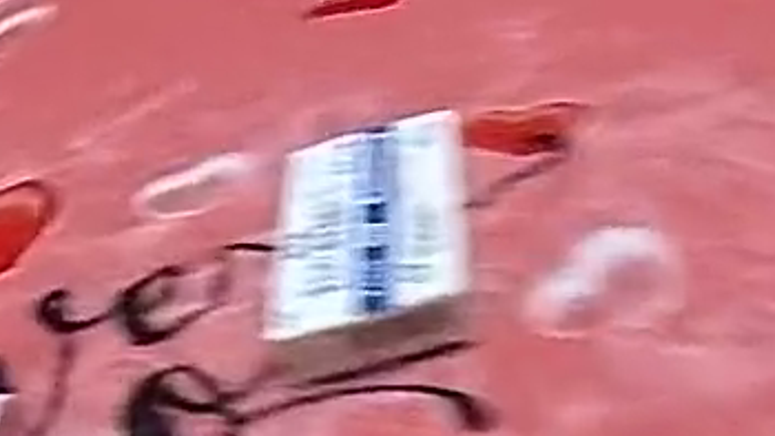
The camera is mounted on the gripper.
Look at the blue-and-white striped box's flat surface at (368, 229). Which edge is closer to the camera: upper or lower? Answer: Lower
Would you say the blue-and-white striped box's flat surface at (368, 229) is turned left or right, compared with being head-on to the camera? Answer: Left
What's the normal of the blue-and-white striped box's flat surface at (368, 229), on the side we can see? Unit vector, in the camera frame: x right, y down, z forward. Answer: x=-0.30, y=-0.82, z=-0.49
